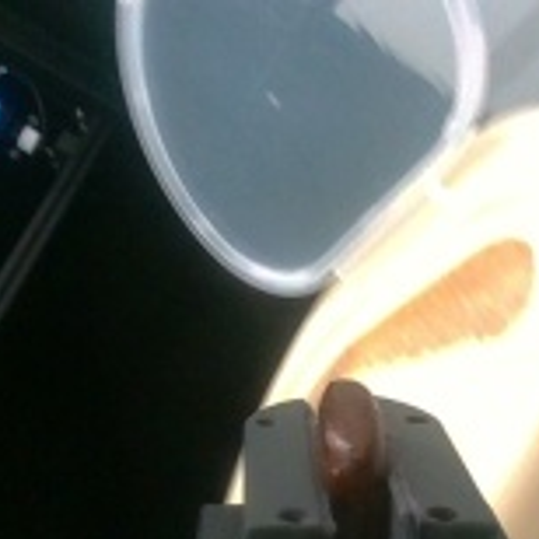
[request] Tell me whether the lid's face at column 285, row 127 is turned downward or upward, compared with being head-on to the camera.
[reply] down
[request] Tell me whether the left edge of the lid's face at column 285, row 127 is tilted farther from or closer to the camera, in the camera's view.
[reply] farther
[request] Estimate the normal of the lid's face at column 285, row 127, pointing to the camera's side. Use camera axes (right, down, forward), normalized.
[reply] (-0.61, 0.51, -0.61)
